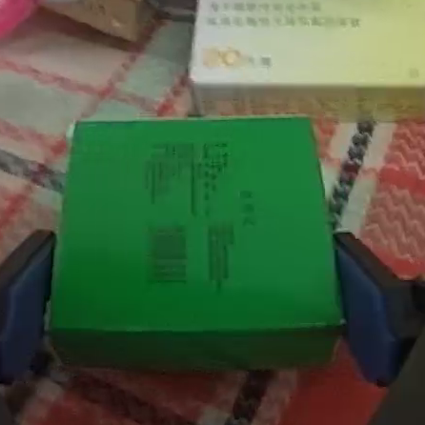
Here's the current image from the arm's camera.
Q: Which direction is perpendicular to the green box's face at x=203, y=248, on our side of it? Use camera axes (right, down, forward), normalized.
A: (-0.04, -0.57, -0.82)
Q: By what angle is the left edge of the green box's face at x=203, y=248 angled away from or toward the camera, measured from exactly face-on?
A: away by 3°
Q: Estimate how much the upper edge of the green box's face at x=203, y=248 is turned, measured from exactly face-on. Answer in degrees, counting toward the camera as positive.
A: -32
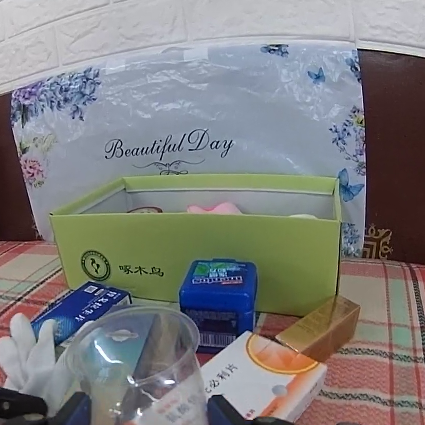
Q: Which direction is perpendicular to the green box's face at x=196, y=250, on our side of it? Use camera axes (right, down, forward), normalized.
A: (-0.29, 0.33, -0.90)
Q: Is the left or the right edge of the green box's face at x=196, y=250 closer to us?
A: right
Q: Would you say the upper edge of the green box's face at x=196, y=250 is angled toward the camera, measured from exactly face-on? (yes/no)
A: yes
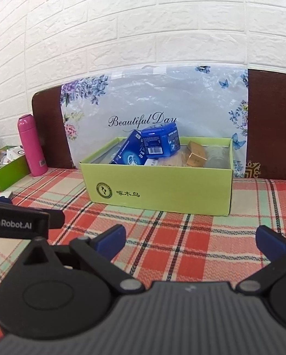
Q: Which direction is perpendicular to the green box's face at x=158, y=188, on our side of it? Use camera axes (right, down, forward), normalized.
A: (-0.37, 0.49, -0.79)
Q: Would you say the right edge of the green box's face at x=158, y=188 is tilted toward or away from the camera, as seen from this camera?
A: toward
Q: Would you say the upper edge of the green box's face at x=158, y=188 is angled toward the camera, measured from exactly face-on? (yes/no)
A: yes
